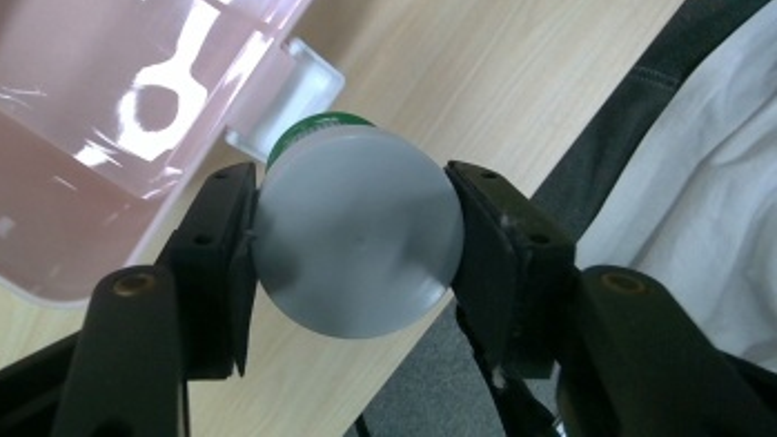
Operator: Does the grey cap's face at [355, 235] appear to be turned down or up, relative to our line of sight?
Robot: down
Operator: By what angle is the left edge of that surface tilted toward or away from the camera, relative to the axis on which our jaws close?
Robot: 2 degrees toward
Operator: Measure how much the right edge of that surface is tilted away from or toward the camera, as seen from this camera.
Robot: 8 degrees away
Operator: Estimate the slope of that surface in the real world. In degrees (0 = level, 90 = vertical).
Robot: 6 degrees
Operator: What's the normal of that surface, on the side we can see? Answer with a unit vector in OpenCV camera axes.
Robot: (0.19, 0.24, -0.95)
